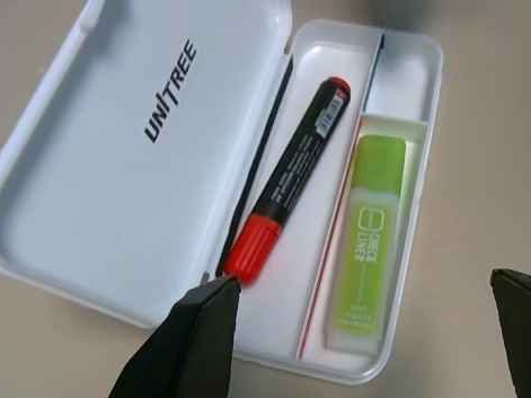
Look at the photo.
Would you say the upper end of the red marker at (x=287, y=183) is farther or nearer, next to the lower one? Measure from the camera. farther
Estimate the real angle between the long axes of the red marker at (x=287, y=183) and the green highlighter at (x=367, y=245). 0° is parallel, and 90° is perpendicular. 15°
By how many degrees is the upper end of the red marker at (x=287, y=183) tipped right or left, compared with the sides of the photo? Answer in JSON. {"direction": "right", "degrees": 28}
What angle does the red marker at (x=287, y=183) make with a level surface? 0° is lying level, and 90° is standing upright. 0°
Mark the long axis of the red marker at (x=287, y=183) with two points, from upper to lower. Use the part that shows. (x=342, y=79) and (x=236, y=280)
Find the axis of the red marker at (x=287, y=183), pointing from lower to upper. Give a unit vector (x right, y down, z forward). (0.44, -0.80, 0.41)
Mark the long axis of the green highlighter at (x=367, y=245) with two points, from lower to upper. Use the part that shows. (x=355, y=352) and (x=379, y=135)
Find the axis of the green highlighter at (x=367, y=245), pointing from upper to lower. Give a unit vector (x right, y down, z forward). (-0.19, 0.86, -0.47)
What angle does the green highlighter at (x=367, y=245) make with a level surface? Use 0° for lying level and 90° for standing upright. 1°
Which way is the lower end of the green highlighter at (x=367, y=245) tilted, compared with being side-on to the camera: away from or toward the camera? toward
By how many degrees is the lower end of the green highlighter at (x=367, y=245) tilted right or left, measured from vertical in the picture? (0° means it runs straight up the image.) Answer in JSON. {"direction": "left", "degrees": 7}
